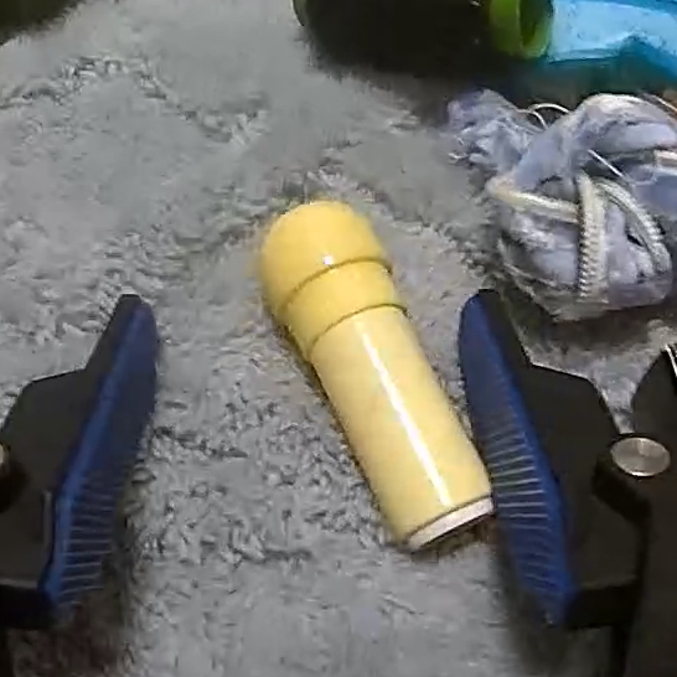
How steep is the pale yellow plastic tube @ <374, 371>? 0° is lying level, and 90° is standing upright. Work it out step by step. Ends: upper <293, 208>; lower <457, 531>
Axis, lower to upper (right, down, forward): (-0.41, -0.85, 0.32)
Up: (0.10, -0.43, -0.90)
Result: 2 degrees.
